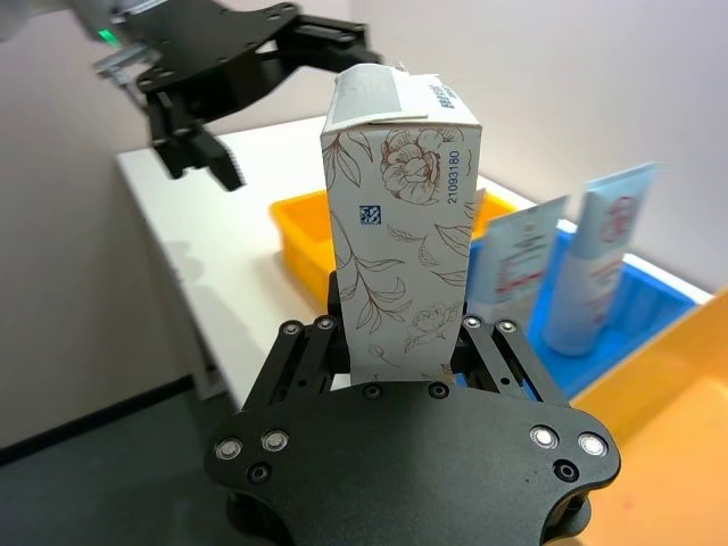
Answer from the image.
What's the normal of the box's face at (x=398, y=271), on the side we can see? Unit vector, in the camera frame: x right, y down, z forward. (-0.07, 0.57, -0.82)
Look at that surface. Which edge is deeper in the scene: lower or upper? The lower edge
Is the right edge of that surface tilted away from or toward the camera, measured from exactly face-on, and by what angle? 0 deg
